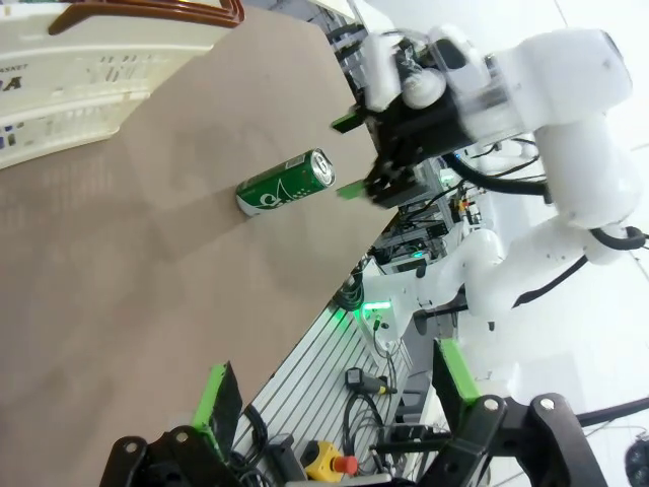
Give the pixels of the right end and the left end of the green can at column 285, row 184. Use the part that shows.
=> column 332, row 165 and column 238, row 204
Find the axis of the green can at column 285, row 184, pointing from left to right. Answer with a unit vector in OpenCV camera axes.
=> [0.85, -0.24, -0.47]
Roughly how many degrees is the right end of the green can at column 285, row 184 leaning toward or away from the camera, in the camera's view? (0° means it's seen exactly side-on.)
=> Toward by 31°
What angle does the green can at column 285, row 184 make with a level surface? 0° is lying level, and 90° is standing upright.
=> 87°
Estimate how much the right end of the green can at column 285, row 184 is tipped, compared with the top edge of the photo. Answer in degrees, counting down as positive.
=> -22
